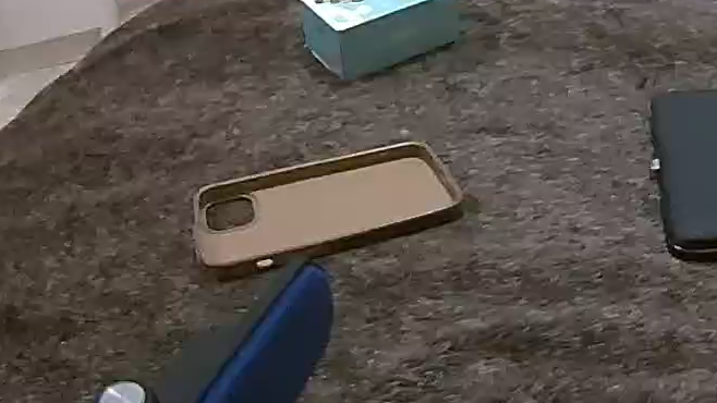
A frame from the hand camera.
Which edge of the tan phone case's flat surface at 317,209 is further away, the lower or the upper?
upper
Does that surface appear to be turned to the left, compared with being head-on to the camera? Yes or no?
yes
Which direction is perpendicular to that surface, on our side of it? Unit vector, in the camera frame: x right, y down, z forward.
x=-0.12, y=-0.80, z=-0.59
